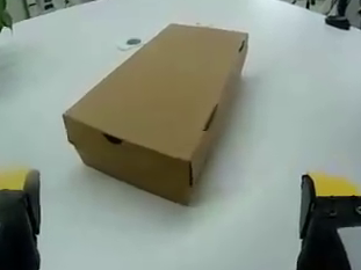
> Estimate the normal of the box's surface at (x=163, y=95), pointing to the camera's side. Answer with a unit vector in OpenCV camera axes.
x=-0.03, y=-0.69, z=-0.72
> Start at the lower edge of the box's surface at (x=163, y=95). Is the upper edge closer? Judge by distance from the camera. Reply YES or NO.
NO
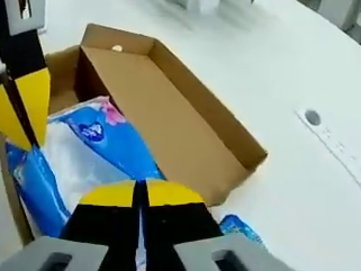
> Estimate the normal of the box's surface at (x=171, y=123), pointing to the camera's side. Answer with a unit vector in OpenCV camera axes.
x=0.53, y=-0.67, z=-0.52
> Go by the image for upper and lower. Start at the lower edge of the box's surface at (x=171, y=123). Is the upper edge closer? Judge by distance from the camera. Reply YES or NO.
NO
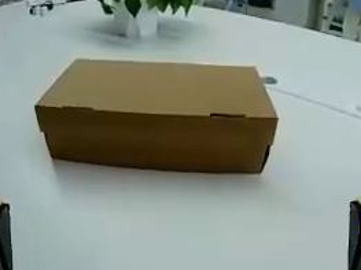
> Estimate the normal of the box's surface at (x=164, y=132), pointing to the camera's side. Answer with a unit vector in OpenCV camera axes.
x=-0.05, y=0.63, z=-0.78
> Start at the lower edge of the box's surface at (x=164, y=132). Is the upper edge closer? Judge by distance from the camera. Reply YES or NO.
YES
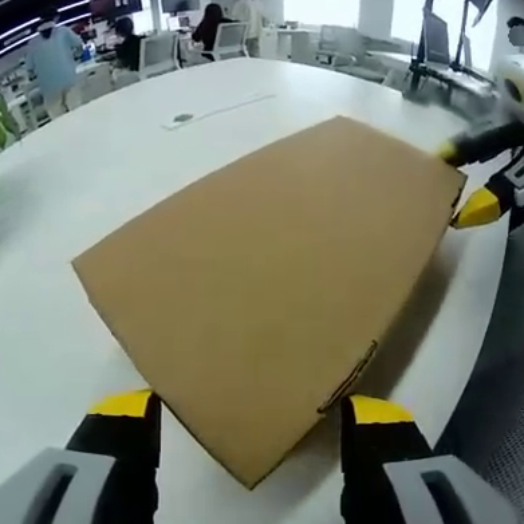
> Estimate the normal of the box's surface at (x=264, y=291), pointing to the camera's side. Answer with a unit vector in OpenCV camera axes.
x=0.03, y=-0.64, z=-0.77
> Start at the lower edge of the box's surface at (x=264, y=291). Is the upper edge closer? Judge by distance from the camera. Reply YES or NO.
NO
